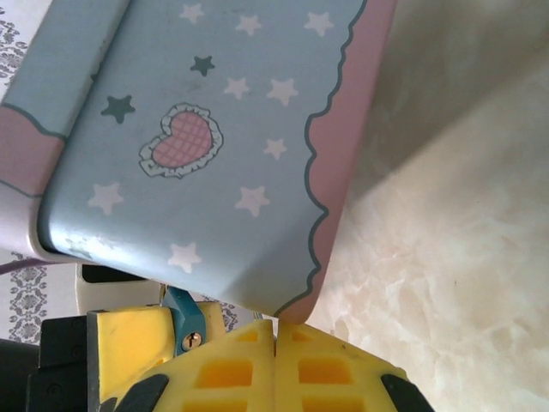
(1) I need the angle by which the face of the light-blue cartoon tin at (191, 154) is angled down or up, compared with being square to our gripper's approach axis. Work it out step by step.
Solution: Normal (right, down, forward): [0.03, -0.14, -0.99]
Fingers: [0.00, -0.43, 0.91]
Result: 33 deg up
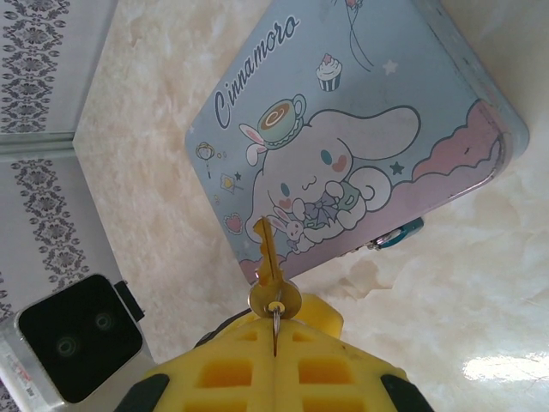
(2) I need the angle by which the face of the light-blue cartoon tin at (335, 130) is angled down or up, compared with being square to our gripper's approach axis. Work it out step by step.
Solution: Normal (right, down, forward): [-0.69, 0.21, -0.70]
Fingers: [0.00, -0.43, 0.91]
Result: 8 deg up
